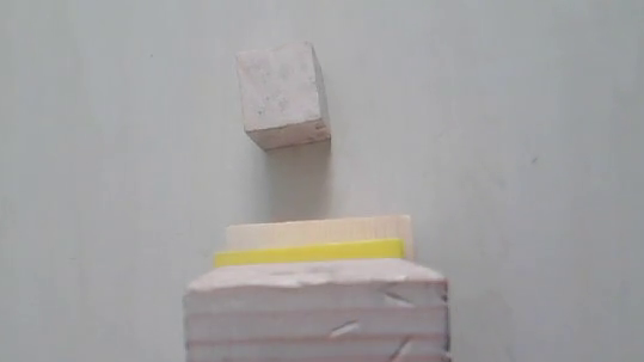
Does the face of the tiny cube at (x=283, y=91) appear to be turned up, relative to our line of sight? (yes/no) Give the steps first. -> Normal (right, down, forward): [-0.14, -0.21, -0.97]
Result: Yes
